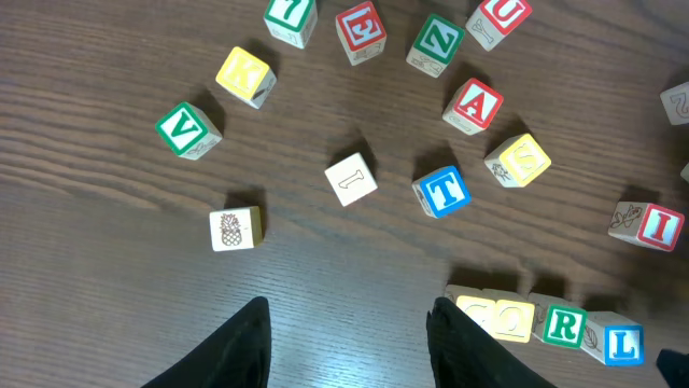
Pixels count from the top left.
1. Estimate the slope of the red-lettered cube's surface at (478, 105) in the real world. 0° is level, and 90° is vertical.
2 deg
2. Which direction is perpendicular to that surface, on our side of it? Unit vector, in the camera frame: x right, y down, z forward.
[-0.02, 0.01, -1.00]
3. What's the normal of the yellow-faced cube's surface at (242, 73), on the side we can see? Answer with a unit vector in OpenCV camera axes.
[0.00, 0.01, -1.00]
